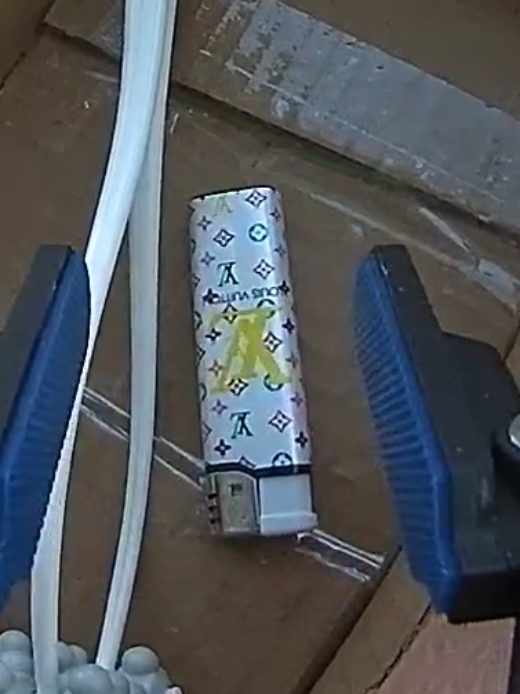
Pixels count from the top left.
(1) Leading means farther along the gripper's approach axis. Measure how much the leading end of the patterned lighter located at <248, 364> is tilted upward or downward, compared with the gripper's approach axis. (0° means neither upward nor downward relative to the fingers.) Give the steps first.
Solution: Ends: upper <231, 189>; lower <265, 537>
Axis, lower to upper (right, down, forward): x=-0.10, y=-0.97, z=0.23
Fingers: x=-0.04, y=-0.57, z=0.82
Result: Up by 42°
